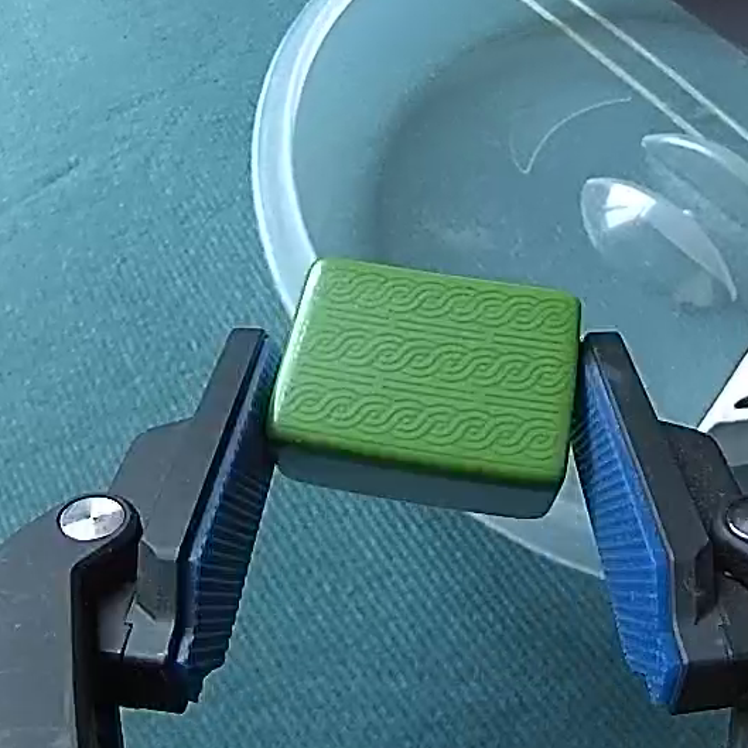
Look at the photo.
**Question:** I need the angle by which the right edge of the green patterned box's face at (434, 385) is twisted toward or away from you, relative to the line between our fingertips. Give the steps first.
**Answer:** Normal (right, down, forward): [0.02, -0.42, -0.91]
Line between the fingertips: [1.00, 0.01, -0.04]
Result: away from me by 3°

